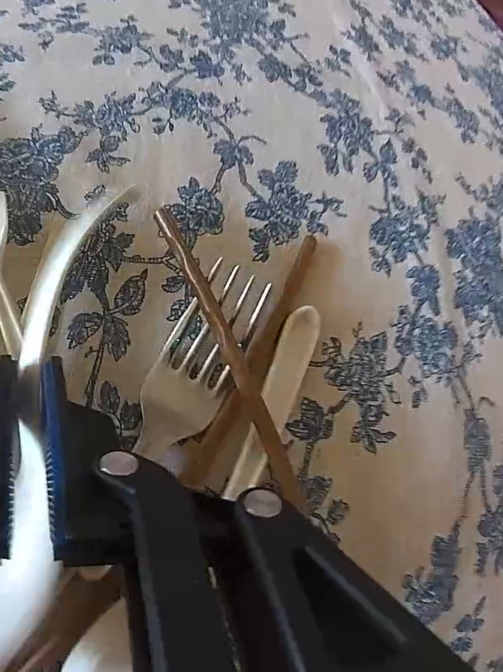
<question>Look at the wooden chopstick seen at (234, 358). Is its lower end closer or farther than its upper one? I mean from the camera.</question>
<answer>Closer</answer>
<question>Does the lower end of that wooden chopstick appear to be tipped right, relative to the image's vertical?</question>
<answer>Yep</answer>
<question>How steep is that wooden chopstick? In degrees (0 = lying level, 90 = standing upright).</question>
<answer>5 degrees</answer>
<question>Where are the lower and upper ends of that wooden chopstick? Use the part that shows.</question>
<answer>(297, 510) and (158, 208)</answer>
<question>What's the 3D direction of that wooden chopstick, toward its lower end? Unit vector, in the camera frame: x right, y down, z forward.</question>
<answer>[0.45, 0.84, -0.30]</answer>
